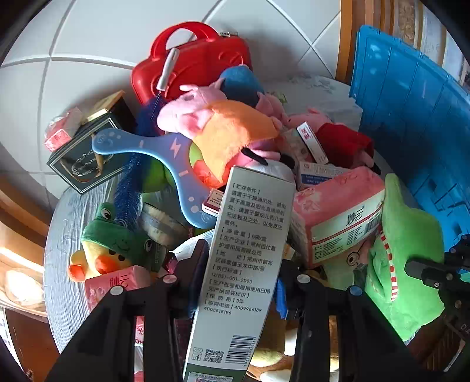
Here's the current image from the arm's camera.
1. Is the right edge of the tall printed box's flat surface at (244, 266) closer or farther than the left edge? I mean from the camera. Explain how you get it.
Normal (right, down, forward): (0.12, -0.21, -0.97)
Result: farther
